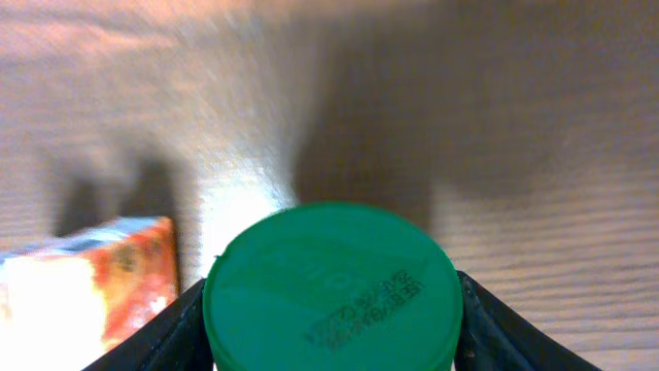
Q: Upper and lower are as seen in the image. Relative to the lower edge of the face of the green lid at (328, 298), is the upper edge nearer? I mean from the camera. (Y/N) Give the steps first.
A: Normal (right, down, forward): x=0.02, y=-0.69, z=-0.72
Result: N
